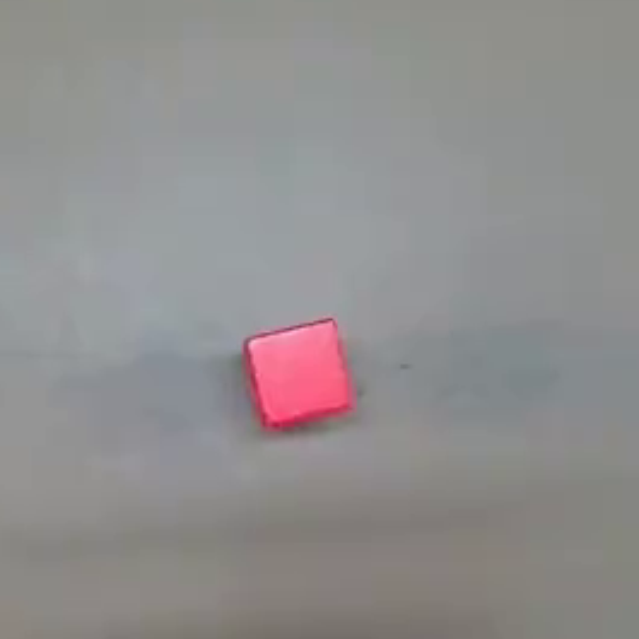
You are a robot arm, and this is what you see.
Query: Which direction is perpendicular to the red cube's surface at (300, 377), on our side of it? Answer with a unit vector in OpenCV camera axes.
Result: x=0.11, y=-0.07, z=-0.99
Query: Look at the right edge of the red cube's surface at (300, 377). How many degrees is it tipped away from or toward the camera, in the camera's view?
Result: 5 degrees away
